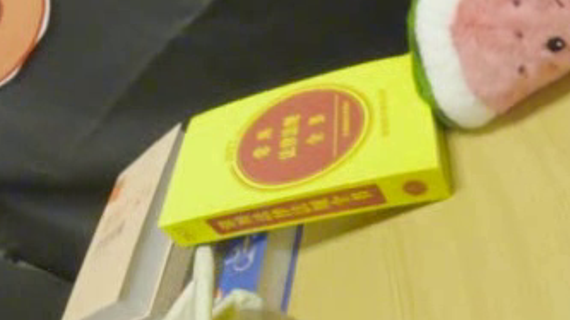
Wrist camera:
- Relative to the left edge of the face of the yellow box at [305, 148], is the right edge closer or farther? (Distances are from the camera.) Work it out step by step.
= Normal (right, down, forward): x=-0.46, y=-0.60, z=-0.66
Result: Closer
